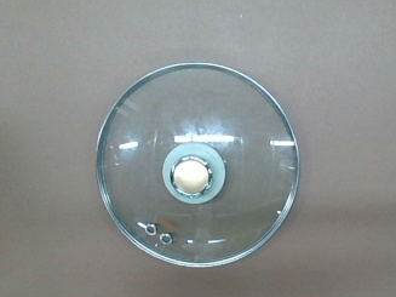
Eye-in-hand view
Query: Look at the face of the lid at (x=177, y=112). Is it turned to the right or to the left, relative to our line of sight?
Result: To the left.
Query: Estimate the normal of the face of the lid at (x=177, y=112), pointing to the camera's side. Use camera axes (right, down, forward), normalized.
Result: [-0.10, 0.08, -0.99]
